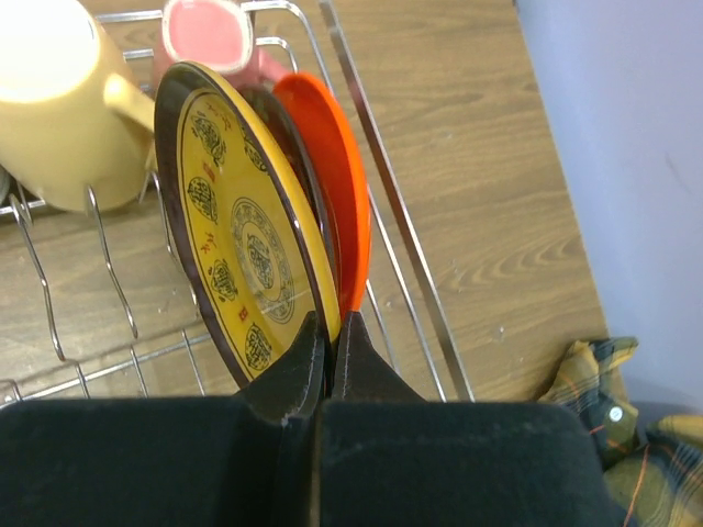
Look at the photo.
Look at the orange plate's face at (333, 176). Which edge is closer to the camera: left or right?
Right
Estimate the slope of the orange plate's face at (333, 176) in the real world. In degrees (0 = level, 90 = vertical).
67°
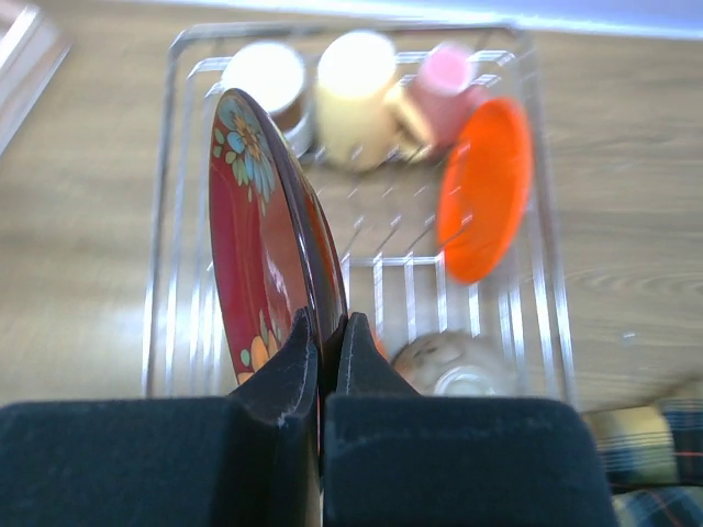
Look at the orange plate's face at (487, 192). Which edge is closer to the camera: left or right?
Right
